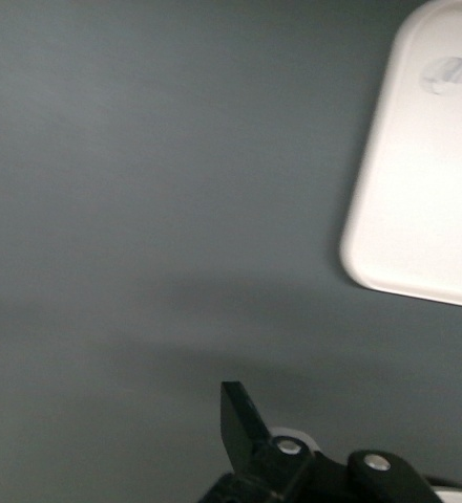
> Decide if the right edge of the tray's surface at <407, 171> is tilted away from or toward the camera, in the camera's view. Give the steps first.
Normal (right, down, forward): x=0.13, y=0.15, z=-0.98
Result: away
